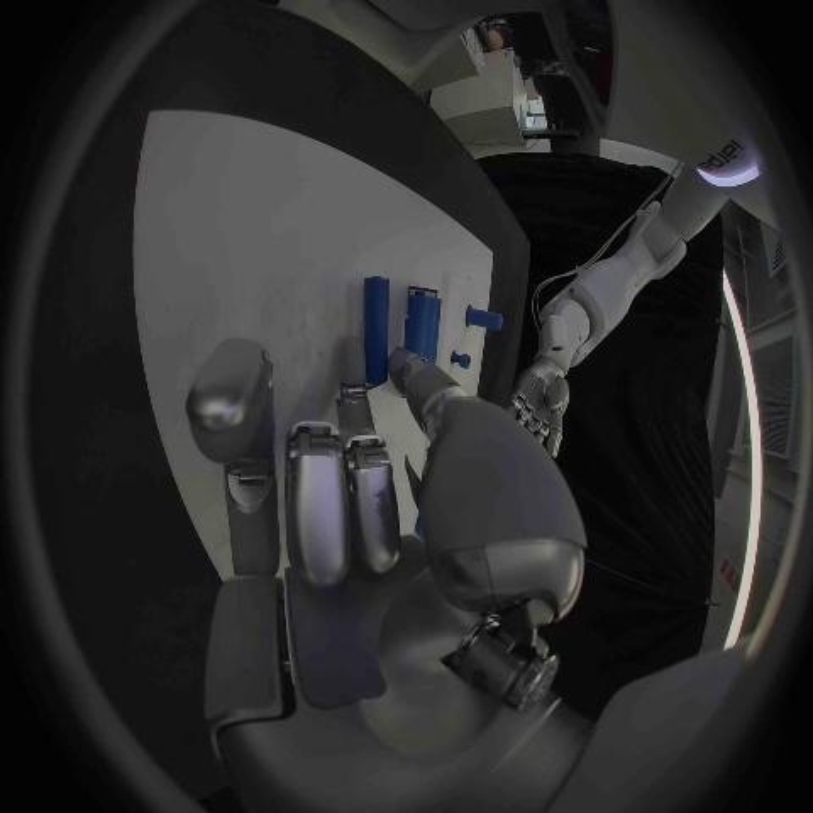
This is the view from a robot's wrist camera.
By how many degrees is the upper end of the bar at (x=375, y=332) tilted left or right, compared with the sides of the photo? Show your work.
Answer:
Ends: upper (x=375, y=276); lower (x=376, y=386)
Result: 0°
